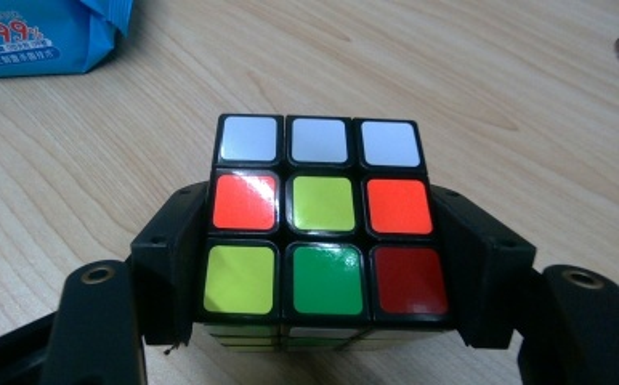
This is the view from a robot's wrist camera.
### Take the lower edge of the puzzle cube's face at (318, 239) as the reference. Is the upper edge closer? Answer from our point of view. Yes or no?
No

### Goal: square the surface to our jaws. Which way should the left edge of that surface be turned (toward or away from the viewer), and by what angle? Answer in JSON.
{"turn": "none", "degrees": 0}

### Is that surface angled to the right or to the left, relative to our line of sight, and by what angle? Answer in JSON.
{"direction": "right", "degrees": 6}

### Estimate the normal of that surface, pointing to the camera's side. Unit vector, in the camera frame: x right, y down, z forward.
[0.08, -0.50, -0.86]

